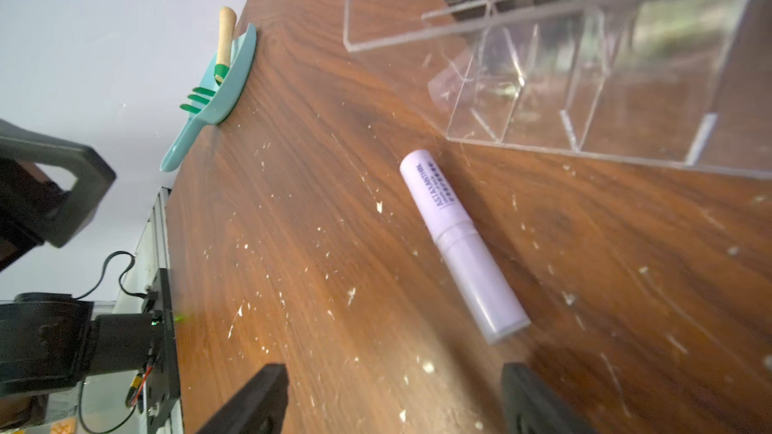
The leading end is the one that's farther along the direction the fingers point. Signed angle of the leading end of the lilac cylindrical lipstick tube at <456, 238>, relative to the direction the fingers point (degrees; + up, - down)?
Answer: 30
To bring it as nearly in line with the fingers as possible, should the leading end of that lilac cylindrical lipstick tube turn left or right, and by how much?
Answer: Turn it right by 23 degrees.
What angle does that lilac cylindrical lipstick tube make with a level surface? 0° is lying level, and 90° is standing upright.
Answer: 0 degrees.
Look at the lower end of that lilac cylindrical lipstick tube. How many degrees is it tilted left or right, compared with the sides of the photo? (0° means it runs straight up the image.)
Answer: Right by 29 degrees.
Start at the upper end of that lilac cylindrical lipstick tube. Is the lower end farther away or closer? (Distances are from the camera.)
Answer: Closer.
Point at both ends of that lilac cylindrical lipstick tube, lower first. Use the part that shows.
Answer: <509, 335> and <409, 153>
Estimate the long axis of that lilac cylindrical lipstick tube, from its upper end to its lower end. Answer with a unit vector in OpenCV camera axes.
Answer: x=0.35, y=0.78, z=-0.51
